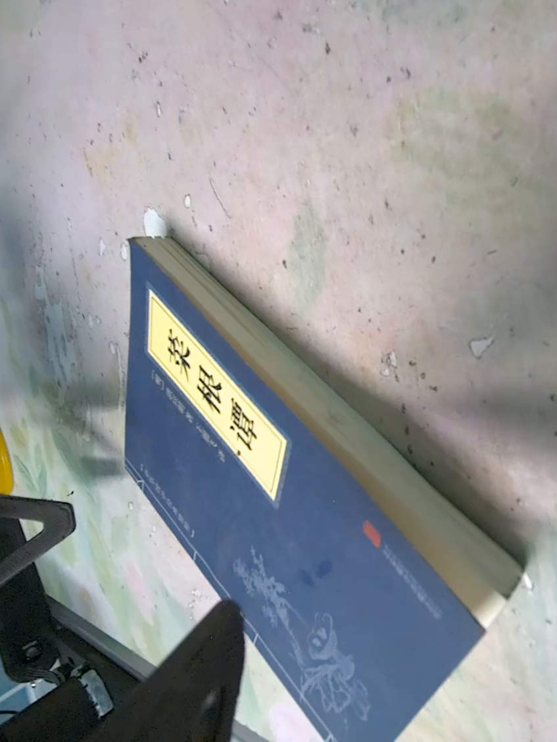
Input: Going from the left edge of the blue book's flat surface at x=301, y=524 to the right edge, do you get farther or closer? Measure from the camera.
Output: closer
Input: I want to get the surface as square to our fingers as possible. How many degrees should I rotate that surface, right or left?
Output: turn it right by 38 deg
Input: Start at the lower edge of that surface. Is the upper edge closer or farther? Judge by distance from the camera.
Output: closer
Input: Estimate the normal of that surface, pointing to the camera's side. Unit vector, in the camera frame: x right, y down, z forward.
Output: [-0.78, 0.25, -0.57]
